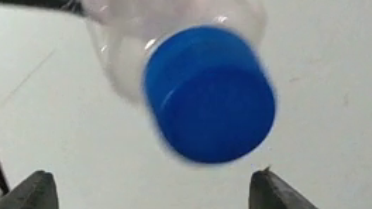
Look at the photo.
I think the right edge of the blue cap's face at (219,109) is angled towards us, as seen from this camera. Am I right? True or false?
False.
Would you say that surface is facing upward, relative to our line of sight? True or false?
False.
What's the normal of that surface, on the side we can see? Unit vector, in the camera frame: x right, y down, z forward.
(0.16, 0.41, -0.90)
